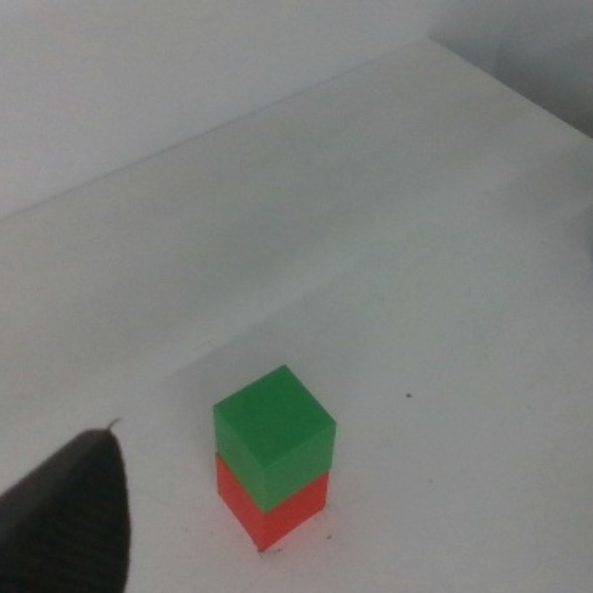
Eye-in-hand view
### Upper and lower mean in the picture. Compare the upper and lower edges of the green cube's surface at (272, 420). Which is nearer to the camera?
Lower

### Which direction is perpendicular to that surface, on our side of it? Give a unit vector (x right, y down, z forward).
[-0.02, -0.66, -0.75]

